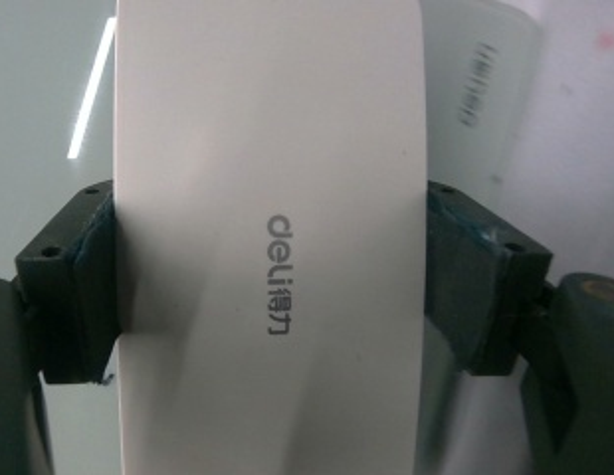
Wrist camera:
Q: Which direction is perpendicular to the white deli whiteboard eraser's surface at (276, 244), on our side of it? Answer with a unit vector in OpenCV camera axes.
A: (0.17, 0.06, -0.98)
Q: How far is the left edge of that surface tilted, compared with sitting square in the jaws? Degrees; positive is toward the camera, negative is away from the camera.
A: 2
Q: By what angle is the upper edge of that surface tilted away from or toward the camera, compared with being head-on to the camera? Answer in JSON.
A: {"direction": "toward", "degrees": 4}
